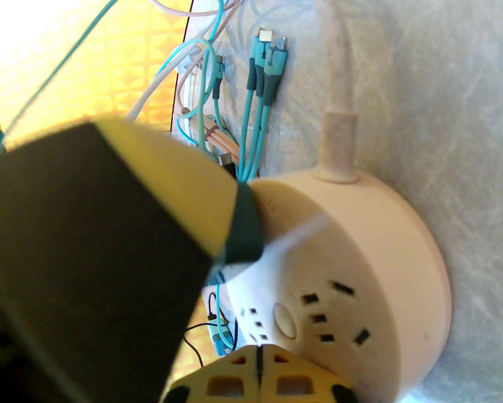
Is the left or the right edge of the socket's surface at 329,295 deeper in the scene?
left

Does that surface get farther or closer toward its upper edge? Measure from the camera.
closer

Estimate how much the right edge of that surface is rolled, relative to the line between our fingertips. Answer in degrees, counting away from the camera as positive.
-57

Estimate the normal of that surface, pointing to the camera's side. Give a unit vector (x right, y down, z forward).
x=-0.84, y=0.22, z=-0.50

